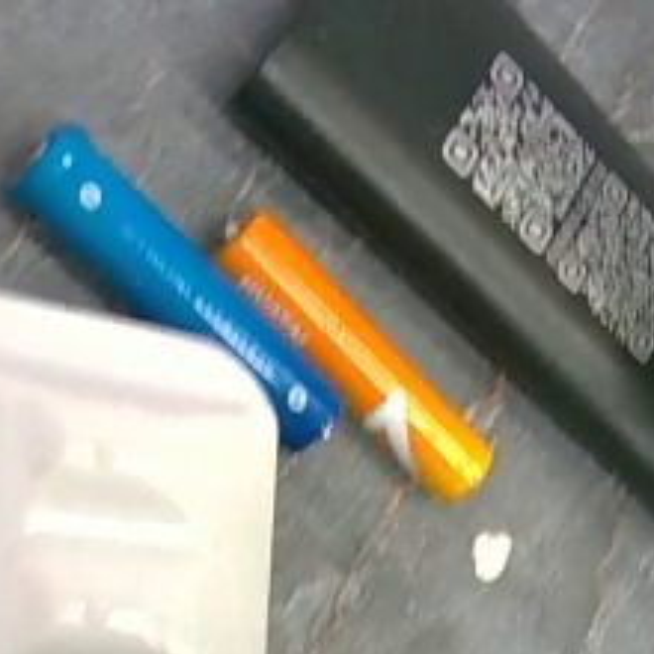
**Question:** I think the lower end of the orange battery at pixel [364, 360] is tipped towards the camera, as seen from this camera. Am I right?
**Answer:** No.

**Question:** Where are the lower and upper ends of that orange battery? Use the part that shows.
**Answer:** [480, 482] and [239, 228]

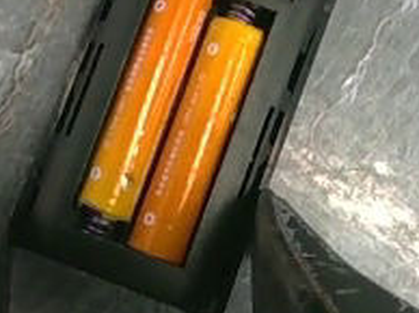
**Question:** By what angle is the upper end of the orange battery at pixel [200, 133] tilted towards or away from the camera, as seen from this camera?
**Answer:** Away by 5°.

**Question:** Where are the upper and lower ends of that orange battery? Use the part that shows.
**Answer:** [244, 9] and [156, 257]

